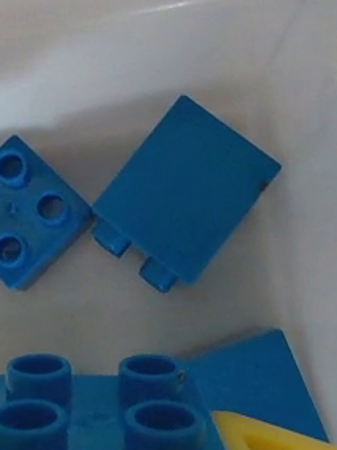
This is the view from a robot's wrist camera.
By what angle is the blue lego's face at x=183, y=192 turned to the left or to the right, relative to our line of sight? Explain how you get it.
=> Normal (right, down, forward): x=0.08, y=-0.09, z=-0.99
Result: 6° right
